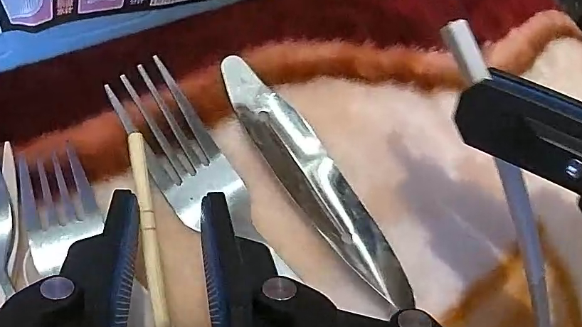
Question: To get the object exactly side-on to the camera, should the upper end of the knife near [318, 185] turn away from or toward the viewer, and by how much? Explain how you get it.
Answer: Ends: upper [223, 60]; lower [406, 312]
Axis, lower to upper (right, down, forward): x=-0.59, y=-0.79, z=0.17
Result: Turn it toward the viewer by 6°.

